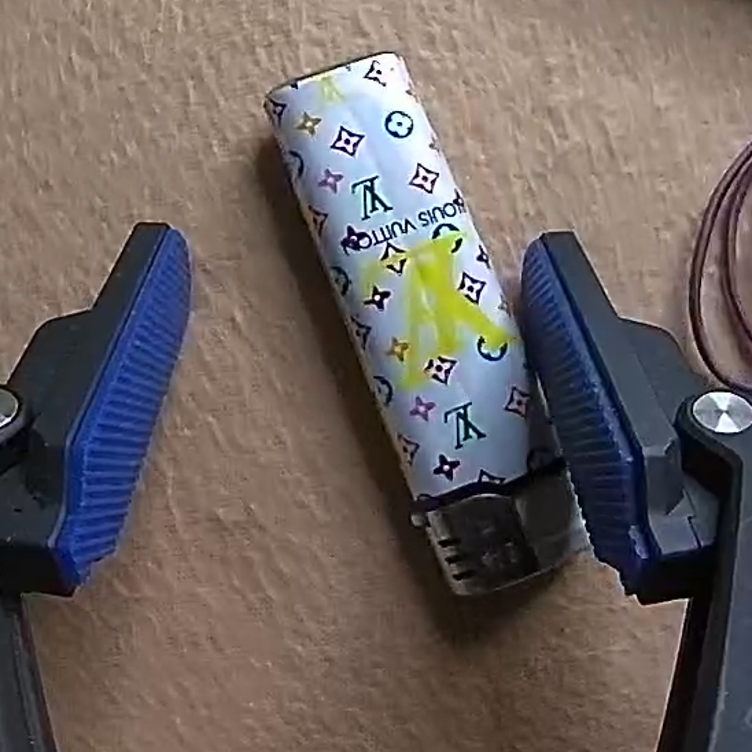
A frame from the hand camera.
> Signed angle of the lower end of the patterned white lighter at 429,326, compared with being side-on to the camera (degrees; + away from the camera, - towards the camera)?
-2
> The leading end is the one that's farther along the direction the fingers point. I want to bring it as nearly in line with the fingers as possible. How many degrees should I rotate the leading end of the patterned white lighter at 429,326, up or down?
Turn it down by 50°
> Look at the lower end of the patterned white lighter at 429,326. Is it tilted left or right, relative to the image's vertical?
Right
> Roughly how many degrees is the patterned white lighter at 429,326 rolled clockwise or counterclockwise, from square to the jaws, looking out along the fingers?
Counterclockwise by 23°
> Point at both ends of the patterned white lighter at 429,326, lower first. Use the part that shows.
521,584 and 338,64
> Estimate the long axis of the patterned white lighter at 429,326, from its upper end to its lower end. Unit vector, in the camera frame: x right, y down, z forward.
[0.32, 0.95, 0.00]
